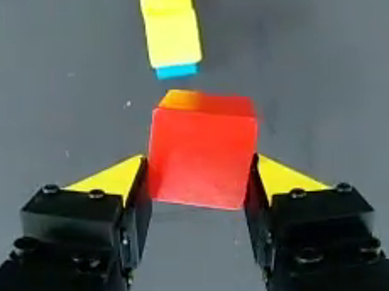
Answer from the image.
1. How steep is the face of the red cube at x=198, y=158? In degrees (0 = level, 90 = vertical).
17 degrees
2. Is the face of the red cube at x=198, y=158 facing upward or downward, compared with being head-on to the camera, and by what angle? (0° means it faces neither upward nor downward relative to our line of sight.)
Down by 25 degrees
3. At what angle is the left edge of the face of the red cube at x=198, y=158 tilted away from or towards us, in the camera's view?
Away by 6 degrees
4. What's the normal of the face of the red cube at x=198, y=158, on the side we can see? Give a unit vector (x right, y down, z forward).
(-0.11, 0.39, -0.92)
